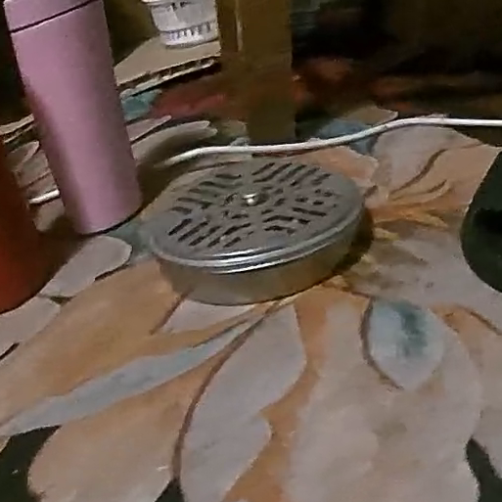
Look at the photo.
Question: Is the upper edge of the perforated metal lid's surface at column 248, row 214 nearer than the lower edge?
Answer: no

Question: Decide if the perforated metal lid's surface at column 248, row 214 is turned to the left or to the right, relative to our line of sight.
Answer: to the left

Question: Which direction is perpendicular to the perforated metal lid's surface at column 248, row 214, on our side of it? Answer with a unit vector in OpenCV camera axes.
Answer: (-0.16, -0.82, -0.55)

